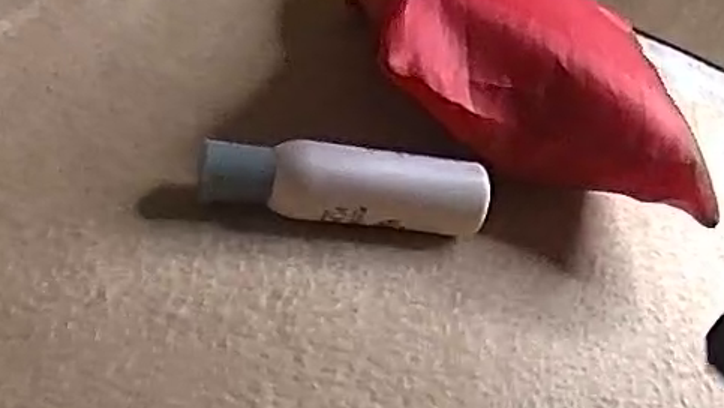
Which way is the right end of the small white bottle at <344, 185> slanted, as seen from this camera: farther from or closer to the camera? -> Farther from the camera
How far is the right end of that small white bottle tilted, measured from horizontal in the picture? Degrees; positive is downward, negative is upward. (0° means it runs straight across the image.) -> 8
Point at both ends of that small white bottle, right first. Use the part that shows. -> <488, 208> and <199, 167>
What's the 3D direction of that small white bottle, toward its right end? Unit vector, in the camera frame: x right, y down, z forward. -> x=0.96, y=0.15, z=0.25
